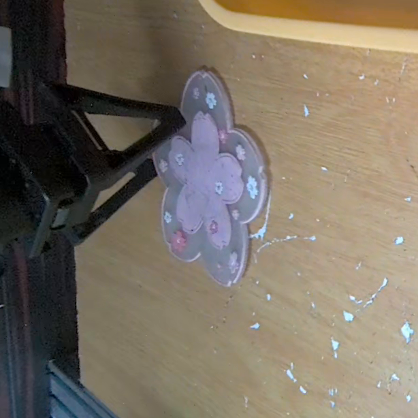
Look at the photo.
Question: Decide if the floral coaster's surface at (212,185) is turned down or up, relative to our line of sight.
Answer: down

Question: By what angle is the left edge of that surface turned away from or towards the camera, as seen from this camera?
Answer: away from the camera by 60°

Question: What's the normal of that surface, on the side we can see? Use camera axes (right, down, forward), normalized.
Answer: (-0.87, 0.11, -0.48)

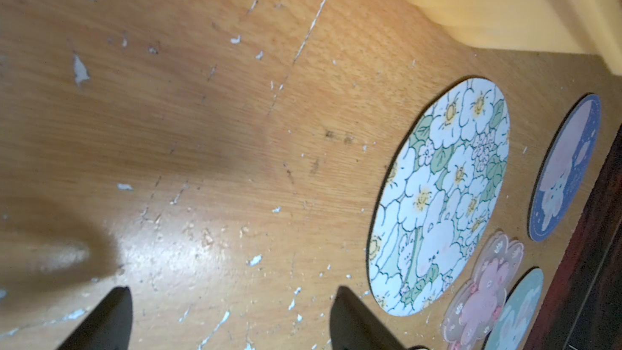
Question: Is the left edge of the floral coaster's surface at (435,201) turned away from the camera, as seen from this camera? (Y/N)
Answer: N

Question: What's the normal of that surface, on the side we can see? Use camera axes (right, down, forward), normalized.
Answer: (0.70, 0.33, -0.63)

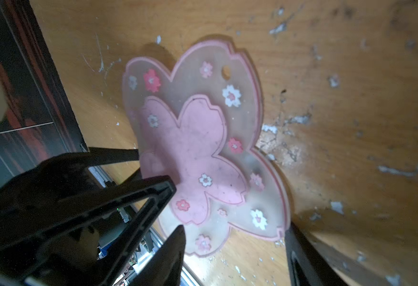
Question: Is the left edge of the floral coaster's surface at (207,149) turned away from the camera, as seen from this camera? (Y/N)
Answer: Y

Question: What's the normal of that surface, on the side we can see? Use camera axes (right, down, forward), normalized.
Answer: (-0.65, 0.32, -0.68)

